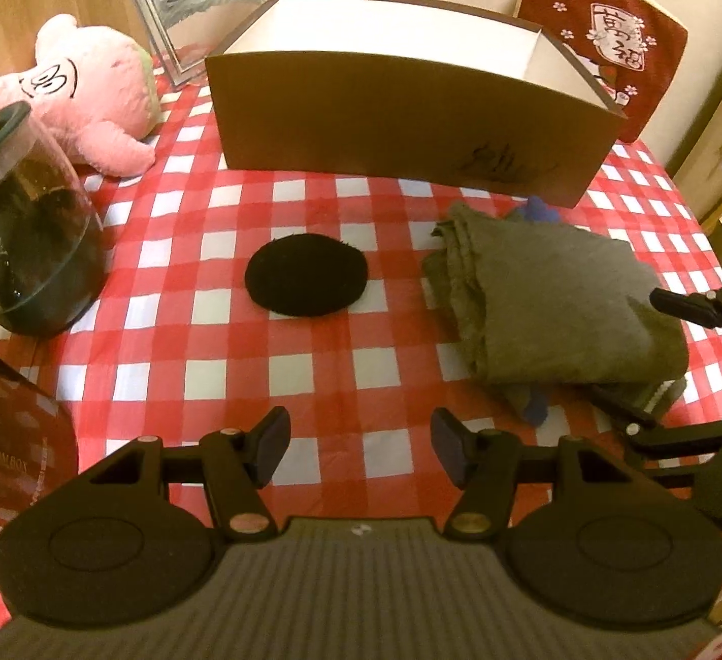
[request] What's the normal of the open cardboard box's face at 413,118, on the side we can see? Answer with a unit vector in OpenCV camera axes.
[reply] [-0.07, 0.89, -0.44]
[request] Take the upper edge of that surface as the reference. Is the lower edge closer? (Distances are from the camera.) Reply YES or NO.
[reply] NO
